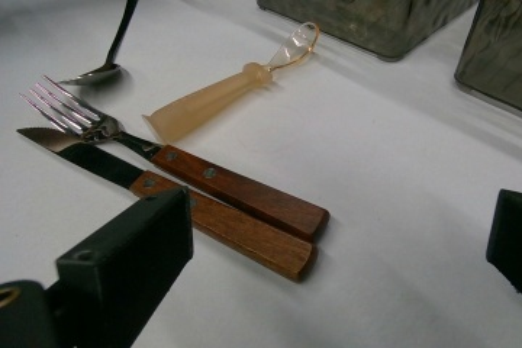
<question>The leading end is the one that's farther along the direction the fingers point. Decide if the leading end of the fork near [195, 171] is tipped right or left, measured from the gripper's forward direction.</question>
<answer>left</answer>
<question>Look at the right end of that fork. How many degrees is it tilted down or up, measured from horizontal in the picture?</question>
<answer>24 deg down</answer>
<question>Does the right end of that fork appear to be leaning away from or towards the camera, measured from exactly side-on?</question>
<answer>towards</answer>
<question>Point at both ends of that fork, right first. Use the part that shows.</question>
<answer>[324, 229] and [22, 92]</answer>
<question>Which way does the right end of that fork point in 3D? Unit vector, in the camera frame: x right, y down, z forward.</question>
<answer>x=0.79, y=0.33, z=-0.51</answer>
